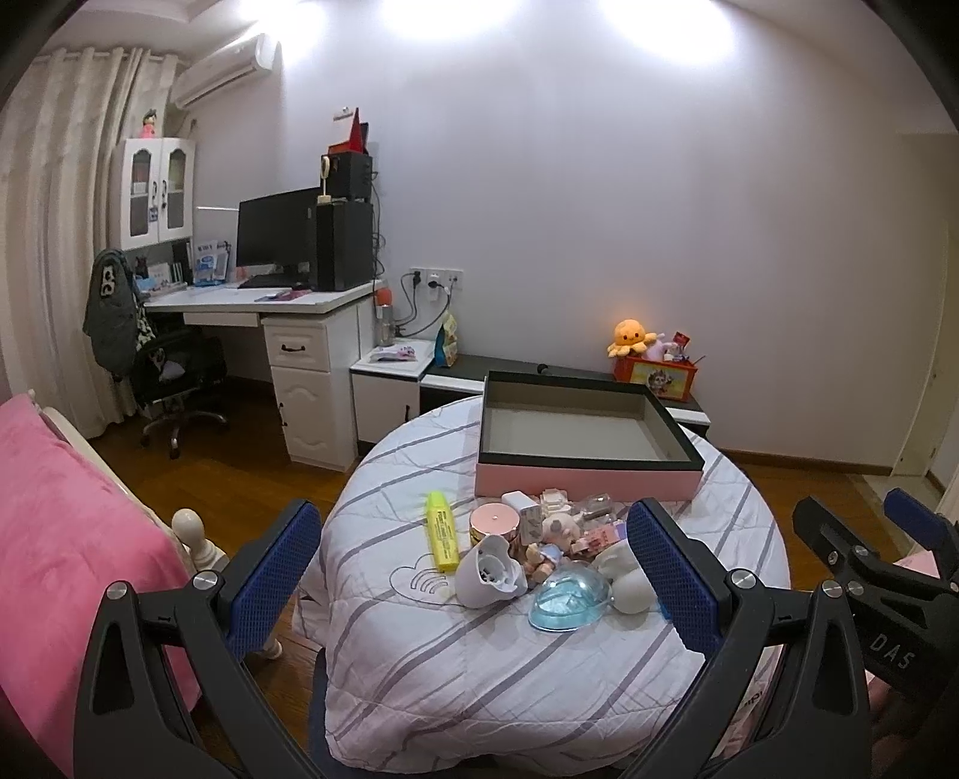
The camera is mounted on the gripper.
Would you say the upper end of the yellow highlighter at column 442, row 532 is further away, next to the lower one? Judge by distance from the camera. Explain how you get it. Ends: upper column 434, row 490; lower column 450, row 573
Axis, lower to upper (right, down, forward): [-0.22, -0.48, 0.85]
Result: Yes.
